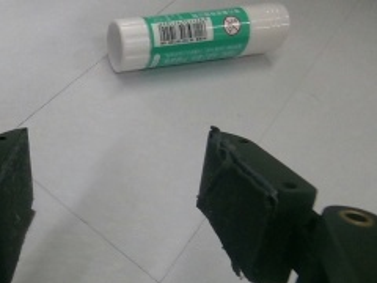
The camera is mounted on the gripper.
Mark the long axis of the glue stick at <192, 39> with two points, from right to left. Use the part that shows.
<289, 29> and <108, 47>
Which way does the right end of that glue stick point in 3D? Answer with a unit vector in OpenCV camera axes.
[0.87, -0.14, 0.48]
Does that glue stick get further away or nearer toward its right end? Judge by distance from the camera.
Further away
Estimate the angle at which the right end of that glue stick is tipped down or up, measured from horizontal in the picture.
Up by 6°
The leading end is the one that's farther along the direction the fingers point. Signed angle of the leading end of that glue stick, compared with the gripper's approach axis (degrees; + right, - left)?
75
